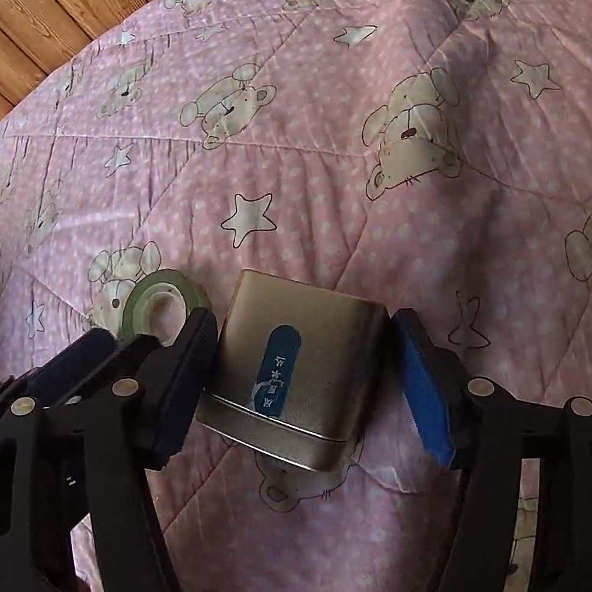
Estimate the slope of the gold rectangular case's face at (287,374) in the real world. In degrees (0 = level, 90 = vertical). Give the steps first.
Normal (right, down, forward): (-0.22, -0.16, -0.96)
Up: (-0.34, -0.22, -0.92)
Result: 8°.
